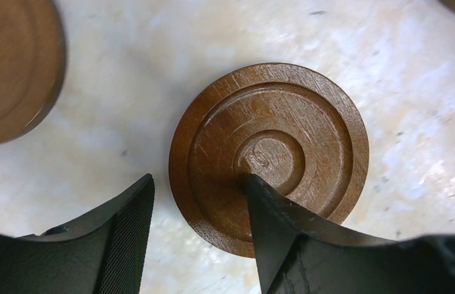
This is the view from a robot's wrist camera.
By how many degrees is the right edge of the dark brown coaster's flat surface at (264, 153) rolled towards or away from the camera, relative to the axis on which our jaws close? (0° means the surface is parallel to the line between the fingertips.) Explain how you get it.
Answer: Normal (right, down, forward): [0.11, 0.18, -0.98]
Line between the fingertips: [0.99, 0.00, 0.10]
Result: 0°
